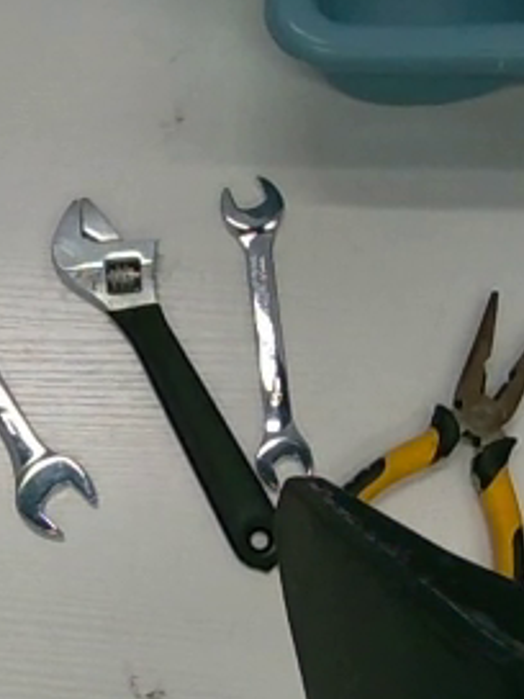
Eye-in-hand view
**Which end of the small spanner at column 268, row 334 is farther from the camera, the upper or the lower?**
the upper end

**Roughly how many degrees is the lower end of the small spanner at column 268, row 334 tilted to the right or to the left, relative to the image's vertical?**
to the right by 7 degrees

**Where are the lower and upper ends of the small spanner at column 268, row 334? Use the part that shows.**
column 287, row 488 and column 249, row 179

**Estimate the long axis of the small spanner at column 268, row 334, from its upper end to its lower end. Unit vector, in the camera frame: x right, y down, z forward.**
x=0.11, y=0.95, z=-0.28

